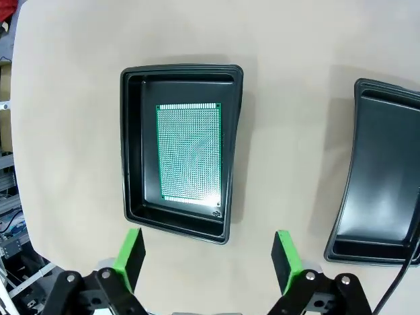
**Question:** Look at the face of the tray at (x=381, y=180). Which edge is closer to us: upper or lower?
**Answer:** the upper edge

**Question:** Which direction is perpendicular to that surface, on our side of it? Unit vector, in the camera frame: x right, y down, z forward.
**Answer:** [-0.29, 0.20, -0.94]

